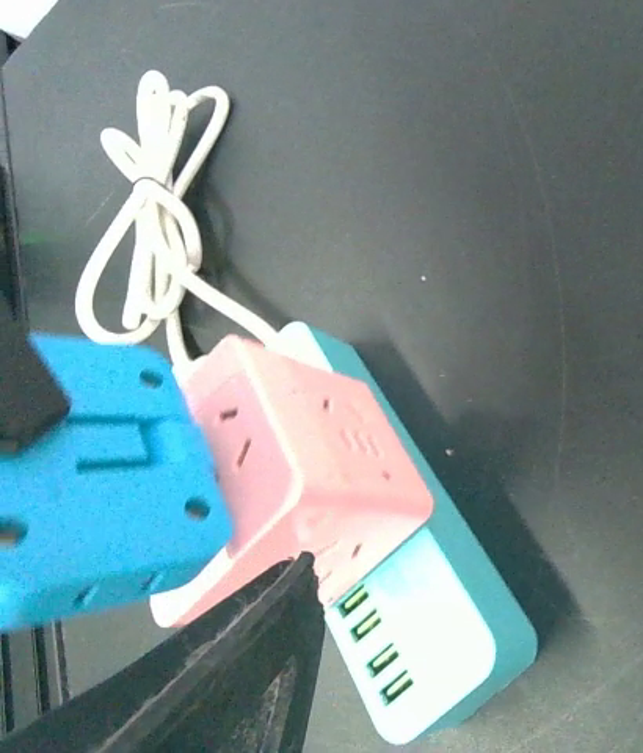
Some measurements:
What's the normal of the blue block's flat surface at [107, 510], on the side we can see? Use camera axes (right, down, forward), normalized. [0.50, -0.59, -0.63]
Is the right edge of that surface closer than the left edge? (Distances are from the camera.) nope
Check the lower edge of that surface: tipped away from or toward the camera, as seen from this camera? toward
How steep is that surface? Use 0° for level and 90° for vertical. 75°
